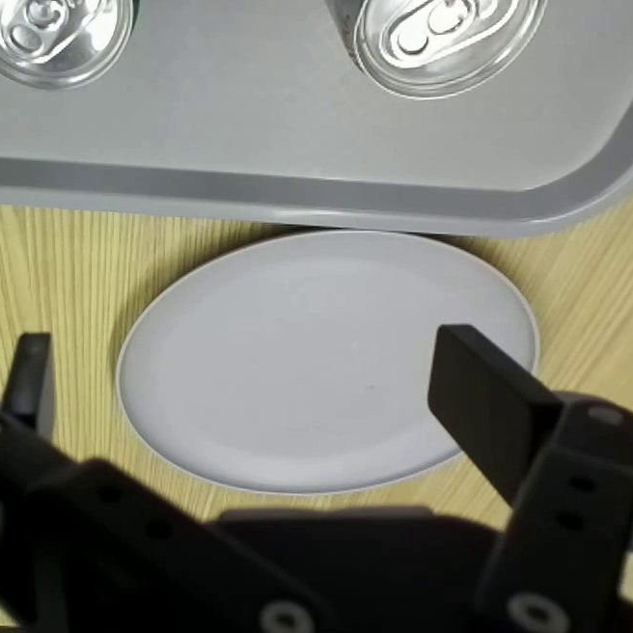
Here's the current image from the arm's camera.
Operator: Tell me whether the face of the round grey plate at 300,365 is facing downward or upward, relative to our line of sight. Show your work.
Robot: Normal (right, down, forward): (0.15, 0.71, -0.69)
Result: downward
